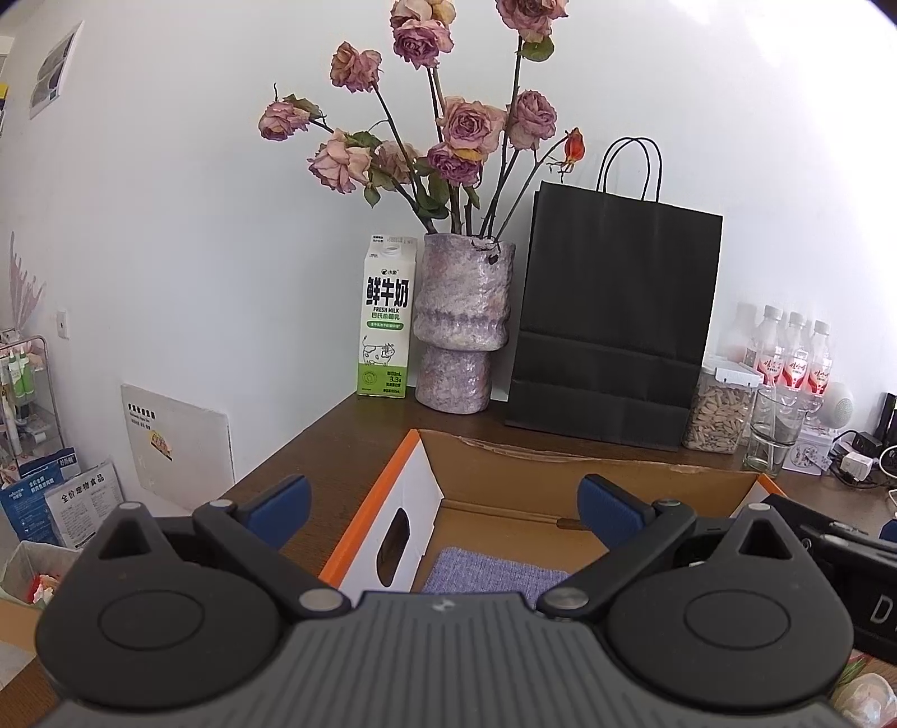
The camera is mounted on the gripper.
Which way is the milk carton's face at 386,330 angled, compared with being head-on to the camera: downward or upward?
downward
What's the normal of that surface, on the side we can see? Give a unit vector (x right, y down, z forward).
[0.03, 0.23, -0.97]
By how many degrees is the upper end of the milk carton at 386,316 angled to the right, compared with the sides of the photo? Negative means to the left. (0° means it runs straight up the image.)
4
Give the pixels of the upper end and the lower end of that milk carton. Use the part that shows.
393,235 and 381,397
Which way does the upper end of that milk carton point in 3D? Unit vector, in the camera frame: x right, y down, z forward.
[0.10, -0.97, -0.22]
